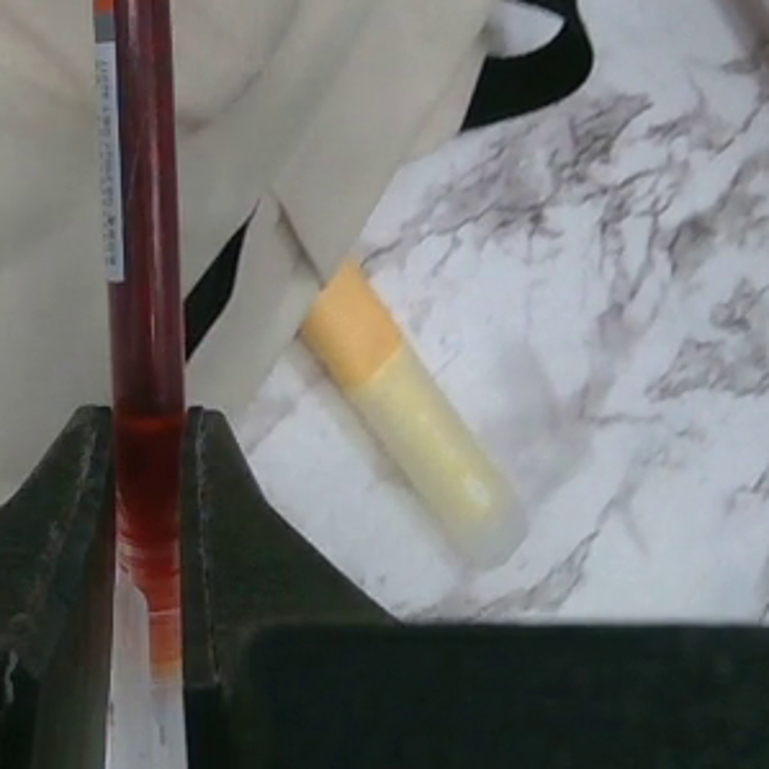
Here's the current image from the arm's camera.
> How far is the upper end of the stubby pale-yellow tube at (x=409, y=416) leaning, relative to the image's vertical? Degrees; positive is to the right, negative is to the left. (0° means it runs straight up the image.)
-36
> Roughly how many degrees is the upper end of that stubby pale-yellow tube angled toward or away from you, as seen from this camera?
30 degrees toward me.
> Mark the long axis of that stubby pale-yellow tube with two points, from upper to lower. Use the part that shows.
(x=313, y=284) and (x=510, y=555)
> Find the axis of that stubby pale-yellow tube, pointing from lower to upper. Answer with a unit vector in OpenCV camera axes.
x=-0.52, y=-0.72, z=-0.46
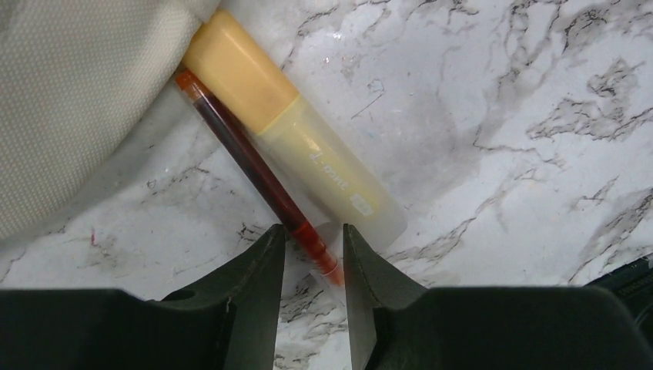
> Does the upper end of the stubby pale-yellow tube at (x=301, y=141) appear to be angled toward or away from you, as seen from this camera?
Toward me.
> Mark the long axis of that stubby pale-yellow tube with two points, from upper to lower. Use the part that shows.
(x=198, y=29) and (x=393, y=241)
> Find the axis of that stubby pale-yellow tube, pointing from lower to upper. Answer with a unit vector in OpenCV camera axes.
x=-0.64, y=-0.67, z=-0.39
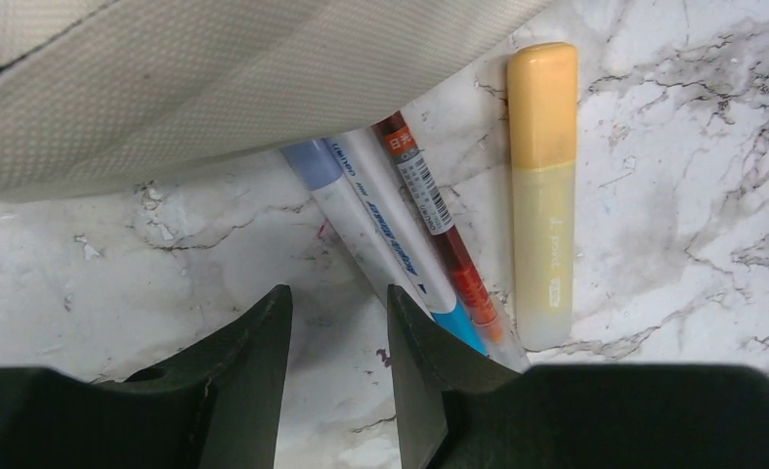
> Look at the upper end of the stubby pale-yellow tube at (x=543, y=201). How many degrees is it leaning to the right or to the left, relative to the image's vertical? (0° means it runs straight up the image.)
0 degrees.
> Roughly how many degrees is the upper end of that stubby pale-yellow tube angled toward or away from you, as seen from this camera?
21 degrees toward me.
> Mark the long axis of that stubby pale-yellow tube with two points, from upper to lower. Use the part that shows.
(x=541, y=44) and (x=544, y=350)
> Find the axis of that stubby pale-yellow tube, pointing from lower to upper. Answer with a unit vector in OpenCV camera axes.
x=-0.14, y=-0.92, z=-0.36
